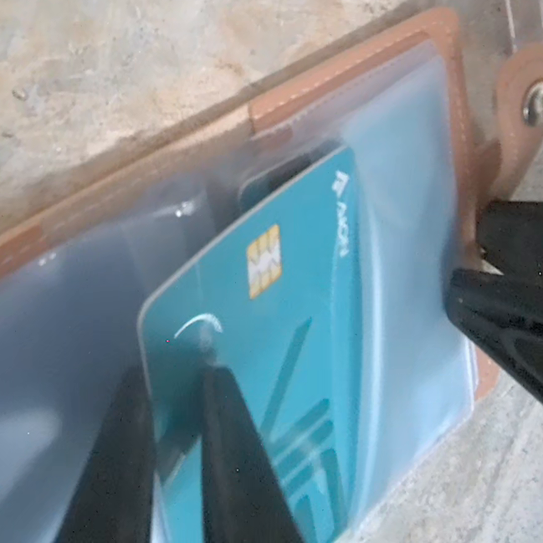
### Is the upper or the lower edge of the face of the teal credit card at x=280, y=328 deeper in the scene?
lower

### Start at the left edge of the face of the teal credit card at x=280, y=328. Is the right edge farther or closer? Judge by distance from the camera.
farther

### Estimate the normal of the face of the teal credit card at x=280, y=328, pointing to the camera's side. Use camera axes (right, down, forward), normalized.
(0.63, 0.40, -0.66)

